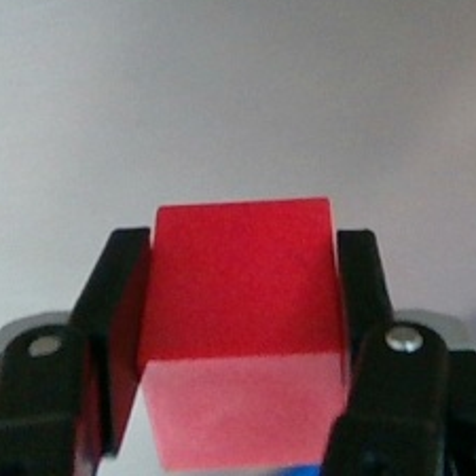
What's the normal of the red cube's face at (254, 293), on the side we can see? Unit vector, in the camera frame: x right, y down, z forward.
[-0.07, -0.71, -0.70]

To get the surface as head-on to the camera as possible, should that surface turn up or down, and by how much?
Turn it 42 degrees down.

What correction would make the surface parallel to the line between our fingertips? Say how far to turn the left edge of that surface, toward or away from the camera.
Turn it 1 degree toward the camera.

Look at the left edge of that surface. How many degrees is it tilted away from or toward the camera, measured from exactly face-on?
5 degrees away.

